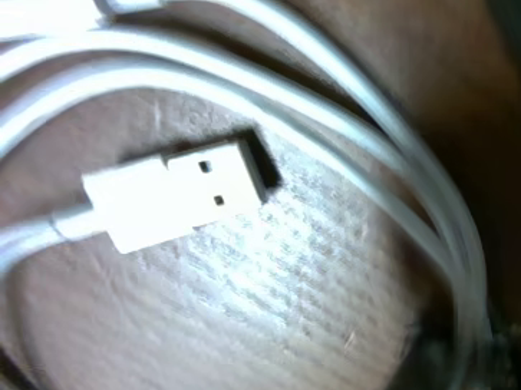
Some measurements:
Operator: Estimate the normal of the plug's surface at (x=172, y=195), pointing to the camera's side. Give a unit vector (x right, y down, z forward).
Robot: (-0.34, 0.36, -0.87)
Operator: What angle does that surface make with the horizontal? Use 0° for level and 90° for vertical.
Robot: 2 degrees
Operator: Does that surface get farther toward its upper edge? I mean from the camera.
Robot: no
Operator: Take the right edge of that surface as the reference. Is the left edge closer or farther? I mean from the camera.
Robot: farther
